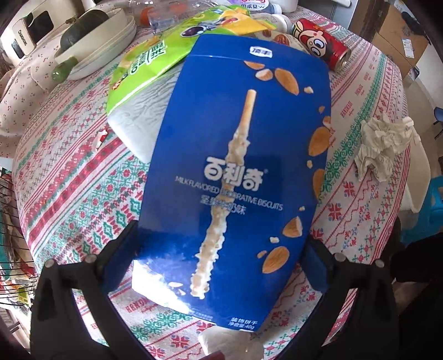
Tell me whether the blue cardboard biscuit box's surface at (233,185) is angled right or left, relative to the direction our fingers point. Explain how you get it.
Normal (right, down, forward): x=-0.11, y=-0.01, z=-0.99
Fingers: x=-0.05, y=-0.30, z=0.95
Result: left
